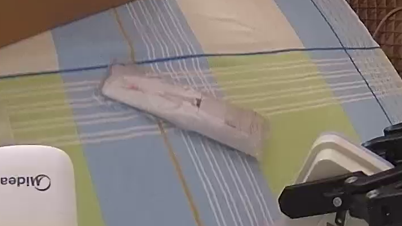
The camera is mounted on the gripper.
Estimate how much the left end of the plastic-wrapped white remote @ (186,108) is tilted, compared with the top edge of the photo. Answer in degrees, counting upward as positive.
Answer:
24
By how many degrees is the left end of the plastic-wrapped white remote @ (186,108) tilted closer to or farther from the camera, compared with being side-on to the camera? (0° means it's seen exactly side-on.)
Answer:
0 degrees
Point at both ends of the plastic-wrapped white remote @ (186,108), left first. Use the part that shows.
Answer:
(106,74) and (264,144)
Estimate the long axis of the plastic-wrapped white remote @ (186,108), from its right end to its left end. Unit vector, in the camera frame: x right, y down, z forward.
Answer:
x=-0.92, y=-0.39, z=-0.03
